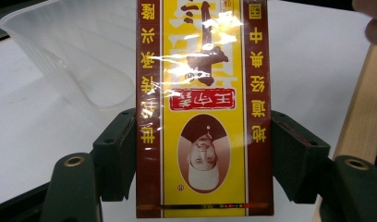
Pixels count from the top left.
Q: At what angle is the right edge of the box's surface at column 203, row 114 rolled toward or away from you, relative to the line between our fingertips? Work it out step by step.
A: Normal (right, down, forward): [0.06, -0.02, -1.00]
Line between the fingertips: [1.00, 0.01, 0.04]
Result: 1° away from me.
